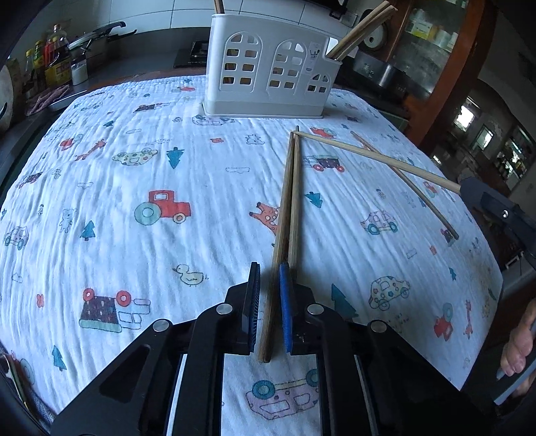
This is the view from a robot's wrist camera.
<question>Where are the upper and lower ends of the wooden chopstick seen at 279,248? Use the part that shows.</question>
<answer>293,132 and 263,362</answer>
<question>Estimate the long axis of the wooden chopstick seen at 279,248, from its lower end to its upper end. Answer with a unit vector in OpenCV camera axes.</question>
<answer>x=0.14, y=-0.78, z=0.61</answer>
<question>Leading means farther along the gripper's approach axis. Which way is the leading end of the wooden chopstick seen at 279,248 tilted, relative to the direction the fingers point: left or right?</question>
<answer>Right.</answer>
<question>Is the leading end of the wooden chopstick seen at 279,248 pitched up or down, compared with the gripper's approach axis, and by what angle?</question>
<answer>36° up.</answer>
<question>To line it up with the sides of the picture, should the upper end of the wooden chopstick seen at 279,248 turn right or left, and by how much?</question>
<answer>Turn it 7° left.</answer>
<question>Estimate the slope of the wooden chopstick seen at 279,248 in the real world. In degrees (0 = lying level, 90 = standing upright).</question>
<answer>1°.</answer>
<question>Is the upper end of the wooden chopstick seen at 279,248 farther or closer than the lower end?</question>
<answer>Farther.</answer>
